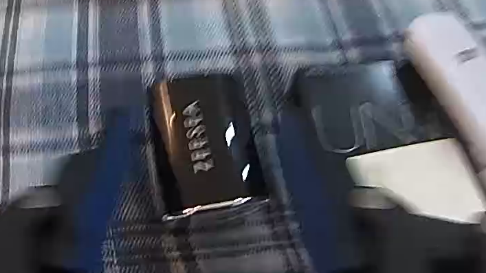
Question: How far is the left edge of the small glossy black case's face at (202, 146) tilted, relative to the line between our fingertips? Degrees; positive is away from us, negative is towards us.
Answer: -1

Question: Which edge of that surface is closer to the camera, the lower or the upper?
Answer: Lower

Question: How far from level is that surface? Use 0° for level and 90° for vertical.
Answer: 2 degrees

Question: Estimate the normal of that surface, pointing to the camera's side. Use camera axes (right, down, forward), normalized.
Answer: x=0.12, y=-0.33, z=-0.94

